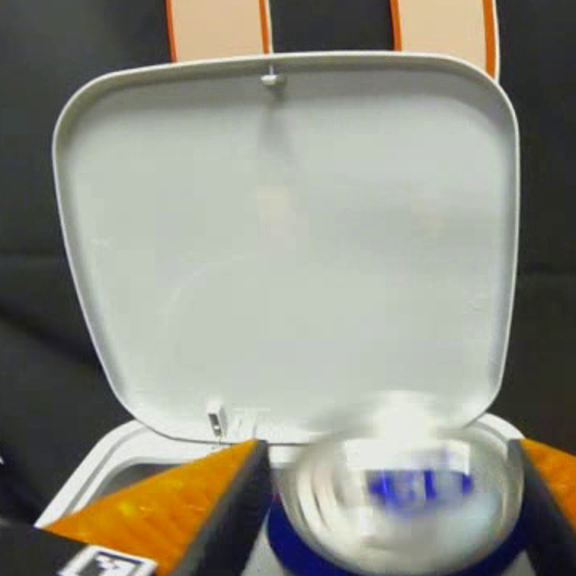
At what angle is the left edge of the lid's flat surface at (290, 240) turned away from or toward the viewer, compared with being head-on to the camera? 4° away
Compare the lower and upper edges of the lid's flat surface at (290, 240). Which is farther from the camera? lower
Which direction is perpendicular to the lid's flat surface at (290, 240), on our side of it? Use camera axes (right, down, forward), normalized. [-0.07, 0.43, -0.90]
